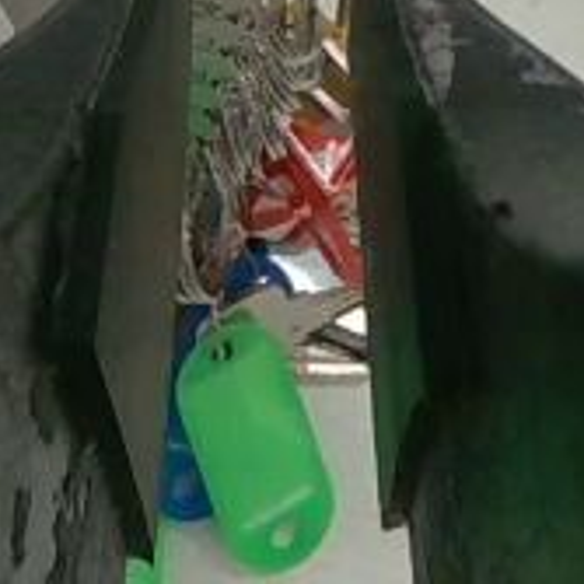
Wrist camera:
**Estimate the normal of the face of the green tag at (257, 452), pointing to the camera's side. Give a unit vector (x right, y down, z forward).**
x=0.23, y=0.07, z=-0.97

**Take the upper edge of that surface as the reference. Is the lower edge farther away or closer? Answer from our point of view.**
farther away

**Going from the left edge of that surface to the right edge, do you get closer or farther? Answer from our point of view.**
farther

